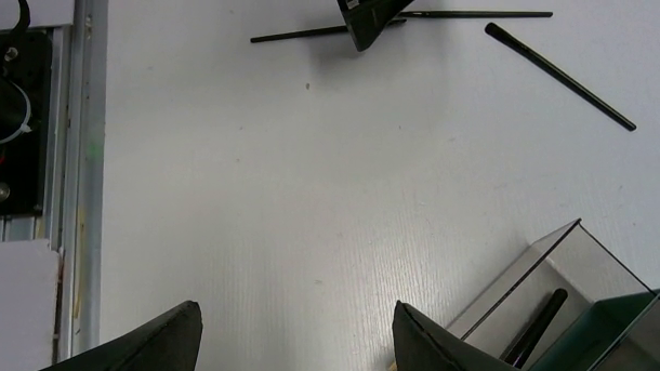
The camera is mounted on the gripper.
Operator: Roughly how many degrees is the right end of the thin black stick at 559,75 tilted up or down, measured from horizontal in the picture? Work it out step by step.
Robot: Ends: right 635,128; left 487,24
Result: Down by 35°
